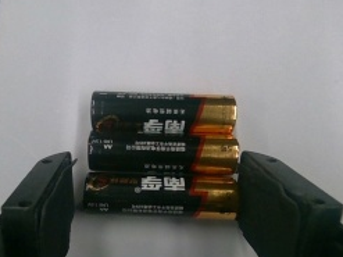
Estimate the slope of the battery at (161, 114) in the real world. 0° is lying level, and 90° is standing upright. 0°.
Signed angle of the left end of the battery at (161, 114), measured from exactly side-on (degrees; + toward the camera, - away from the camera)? 4
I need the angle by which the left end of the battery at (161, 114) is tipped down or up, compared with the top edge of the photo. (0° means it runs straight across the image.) 1° up.
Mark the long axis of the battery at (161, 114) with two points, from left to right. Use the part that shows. (90, 112) and (235, 115)
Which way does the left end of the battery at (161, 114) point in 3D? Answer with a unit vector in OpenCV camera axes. x=-0.99, y=-0.03, z=-0.11
